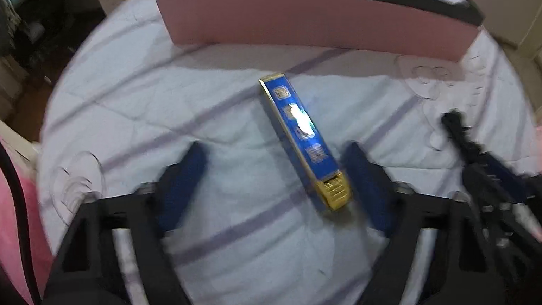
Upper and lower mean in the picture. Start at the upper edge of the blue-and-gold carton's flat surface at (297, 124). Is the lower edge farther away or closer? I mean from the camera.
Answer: Closer.
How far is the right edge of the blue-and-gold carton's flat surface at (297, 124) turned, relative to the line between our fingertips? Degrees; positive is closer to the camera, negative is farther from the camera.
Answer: -1
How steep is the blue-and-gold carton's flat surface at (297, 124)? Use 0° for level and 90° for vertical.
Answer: 2 degrees.
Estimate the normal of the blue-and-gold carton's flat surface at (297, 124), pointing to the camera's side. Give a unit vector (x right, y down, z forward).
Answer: x=0.02, y=-0.30, z=-0.95
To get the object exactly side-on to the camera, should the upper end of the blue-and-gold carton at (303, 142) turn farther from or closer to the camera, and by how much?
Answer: Turn it 11 degrees closer to the camera.
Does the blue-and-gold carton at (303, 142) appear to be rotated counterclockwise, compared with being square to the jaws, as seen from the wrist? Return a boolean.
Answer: True
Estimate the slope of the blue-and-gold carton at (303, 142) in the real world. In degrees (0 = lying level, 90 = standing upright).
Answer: 6 degrees.
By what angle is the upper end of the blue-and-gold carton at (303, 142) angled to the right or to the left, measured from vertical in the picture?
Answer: 27 degrees left.
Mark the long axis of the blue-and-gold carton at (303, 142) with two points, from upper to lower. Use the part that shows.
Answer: (268, 75) and (337, 209)
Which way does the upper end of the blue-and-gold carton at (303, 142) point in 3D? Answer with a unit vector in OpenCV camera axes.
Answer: x=-0.40, y=-0.89, z=0.19
